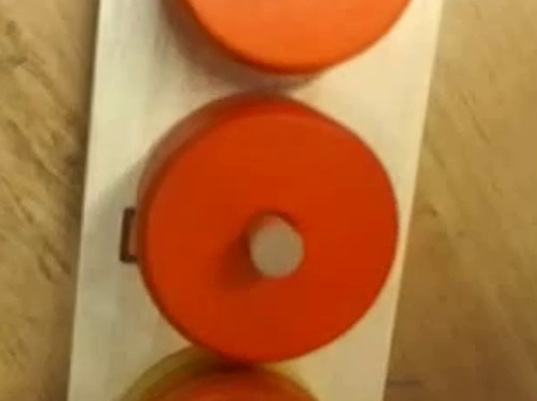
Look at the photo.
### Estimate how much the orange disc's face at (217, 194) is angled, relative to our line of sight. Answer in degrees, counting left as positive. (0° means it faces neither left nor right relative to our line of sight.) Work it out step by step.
Normal (right, down, forward): x=0.09, y=0.18, z=-0.98
Result: -3

